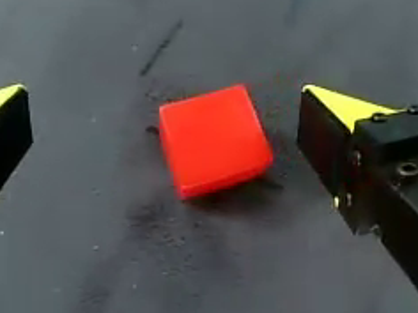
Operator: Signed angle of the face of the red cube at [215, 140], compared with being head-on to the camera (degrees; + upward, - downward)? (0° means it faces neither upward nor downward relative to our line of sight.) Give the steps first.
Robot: Normal (right, down, forward): (0.09, -0.21, -0.97)
Result: 15
